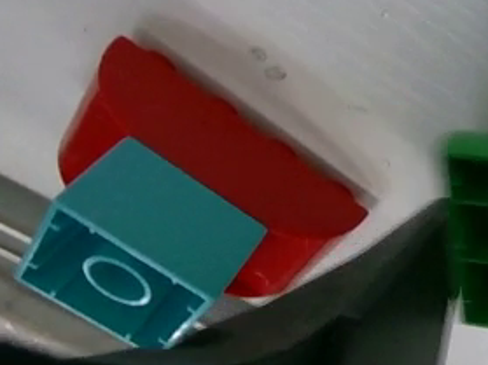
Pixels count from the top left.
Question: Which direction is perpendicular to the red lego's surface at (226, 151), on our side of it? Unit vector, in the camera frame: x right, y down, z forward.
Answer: x=0.36, y=-0.49, z=-0.80

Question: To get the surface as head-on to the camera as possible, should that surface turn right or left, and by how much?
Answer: turn it 24 degrees left

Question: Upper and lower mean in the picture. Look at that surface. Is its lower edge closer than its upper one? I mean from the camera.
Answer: yes

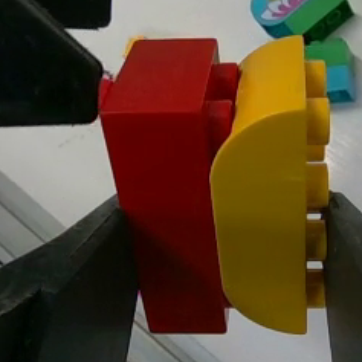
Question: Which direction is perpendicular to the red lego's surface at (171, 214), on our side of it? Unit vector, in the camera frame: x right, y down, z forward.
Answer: x=-0.23, y=0.61, z=-0.76

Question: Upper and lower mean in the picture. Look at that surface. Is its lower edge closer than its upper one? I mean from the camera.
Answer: no

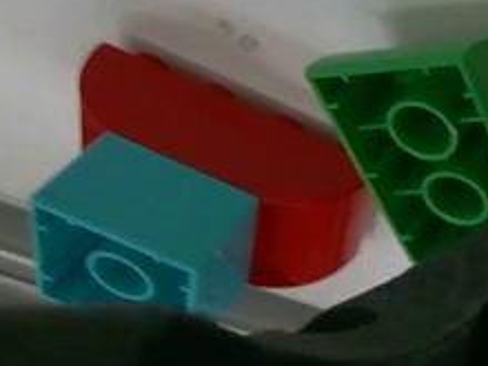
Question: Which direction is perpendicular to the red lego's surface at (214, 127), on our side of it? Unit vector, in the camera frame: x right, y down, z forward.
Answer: x=0.04, y=-0.62, z=-0.78

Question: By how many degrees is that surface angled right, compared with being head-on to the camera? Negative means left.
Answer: 2

